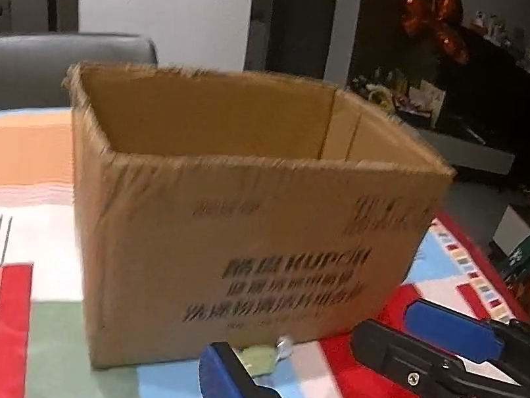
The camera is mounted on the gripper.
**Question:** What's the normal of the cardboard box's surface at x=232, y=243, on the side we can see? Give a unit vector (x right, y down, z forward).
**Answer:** [0.41, 0.57, -0.71]

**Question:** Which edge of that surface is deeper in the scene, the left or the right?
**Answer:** Right.

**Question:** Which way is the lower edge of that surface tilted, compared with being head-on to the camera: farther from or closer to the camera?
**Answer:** Farther.

